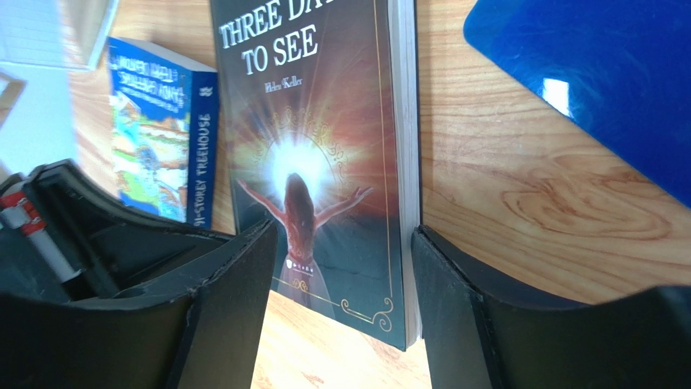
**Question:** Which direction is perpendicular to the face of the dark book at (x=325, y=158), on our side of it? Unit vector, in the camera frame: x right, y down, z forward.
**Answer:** (-0.67, 0.20, -0.71)

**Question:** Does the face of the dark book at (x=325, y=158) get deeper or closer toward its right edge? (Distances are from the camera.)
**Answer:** closer

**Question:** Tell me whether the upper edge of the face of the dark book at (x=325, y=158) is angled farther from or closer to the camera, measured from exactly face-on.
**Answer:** closer to the camera

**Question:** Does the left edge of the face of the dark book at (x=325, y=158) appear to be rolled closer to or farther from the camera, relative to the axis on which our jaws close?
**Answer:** farther from the camera

